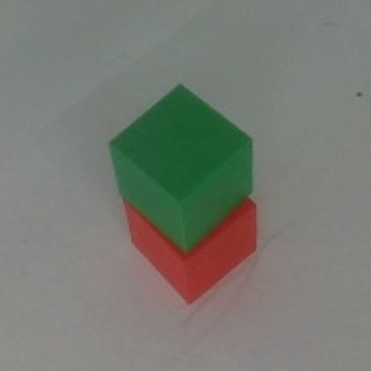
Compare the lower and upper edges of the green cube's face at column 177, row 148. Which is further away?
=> upper
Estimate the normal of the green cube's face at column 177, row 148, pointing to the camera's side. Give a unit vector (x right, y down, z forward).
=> (0.00, -0.45, -0.89)
